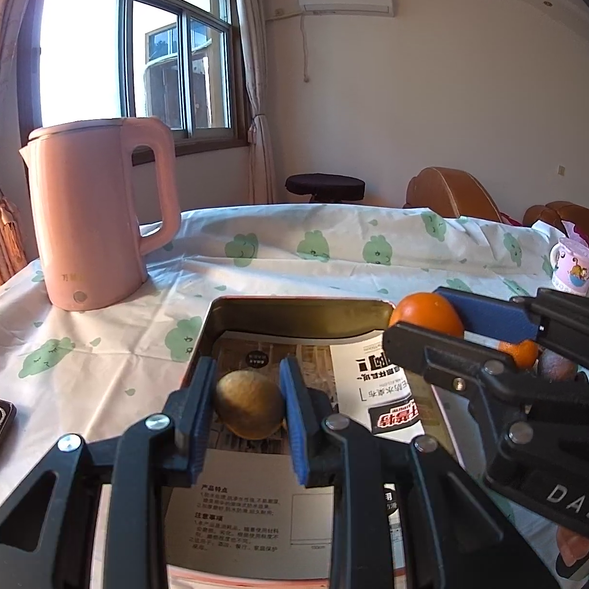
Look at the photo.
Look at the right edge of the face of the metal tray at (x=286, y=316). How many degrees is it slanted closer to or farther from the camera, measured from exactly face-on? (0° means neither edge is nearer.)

1 degree farther.

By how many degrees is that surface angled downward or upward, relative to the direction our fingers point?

16 degrees down.

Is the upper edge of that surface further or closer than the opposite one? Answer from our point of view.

Closer.

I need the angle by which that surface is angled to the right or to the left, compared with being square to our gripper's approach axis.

6 degrees left.

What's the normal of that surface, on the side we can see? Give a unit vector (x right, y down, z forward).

[0.04, 0.53, -0.85]

